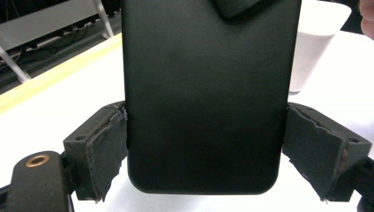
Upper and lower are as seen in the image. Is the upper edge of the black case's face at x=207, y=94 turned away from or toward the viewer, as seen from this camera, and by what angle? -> Toward by 4°.
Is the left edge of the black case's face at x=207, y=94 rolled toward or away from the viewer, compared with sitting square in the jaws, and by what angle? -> Away by 1°.
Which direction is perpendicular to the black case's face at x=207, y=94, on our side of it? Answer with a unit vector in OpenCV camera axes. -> x=-0.01, y=0.13, z=-0.99
